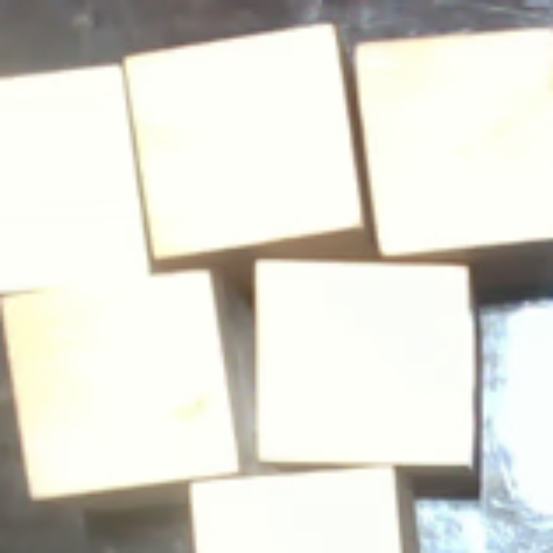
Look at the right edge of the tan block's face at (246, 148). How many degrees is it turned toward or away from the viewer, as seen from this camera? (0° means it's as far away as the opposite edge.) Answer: 14° toward.
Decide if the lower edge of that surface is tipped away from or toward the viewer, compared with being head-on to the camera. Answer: Toward.
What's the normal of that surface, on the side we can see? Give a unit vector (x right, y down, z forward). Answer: x=-0.22, y=-0.22, z=-0.95
